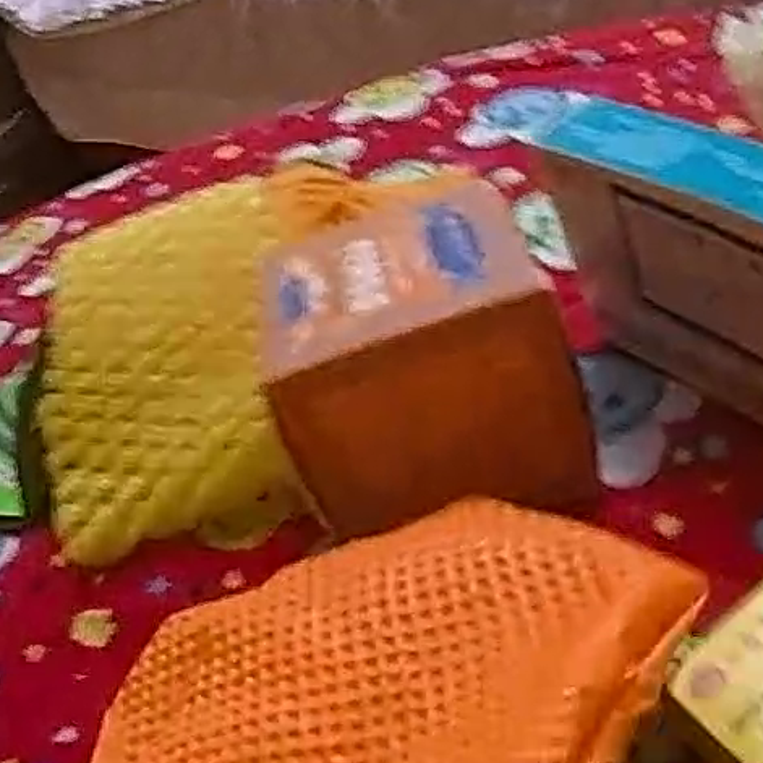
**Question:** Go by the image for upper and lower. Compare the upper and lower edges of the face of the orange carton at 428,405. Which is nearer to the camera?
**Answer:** Upper

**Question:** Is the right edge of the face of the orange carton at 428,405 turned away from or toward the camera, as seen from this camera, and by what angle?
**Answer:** 9 degrees away

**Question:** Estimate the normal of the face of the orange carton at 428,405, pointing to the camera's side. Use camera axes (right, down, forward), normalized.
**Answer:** x=0.10, y=0.51, z=-0.86

